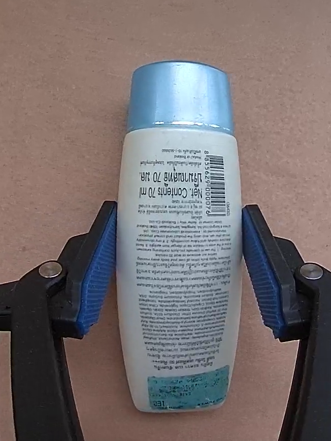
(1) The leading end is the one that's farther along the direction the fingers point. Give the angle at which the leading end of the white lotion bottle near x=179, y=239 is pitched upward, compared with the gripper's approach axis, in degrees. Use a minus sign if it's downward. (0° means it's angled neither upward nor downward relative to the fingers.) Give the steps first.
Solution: Ends: upper x=177, y=61; lower x=182, y=412
Axis, lower to upper (right, down, forward): (-0.01, -1.00, 0.03)
Fingers: (0.03, -0.54, 0.84)
Result: 56
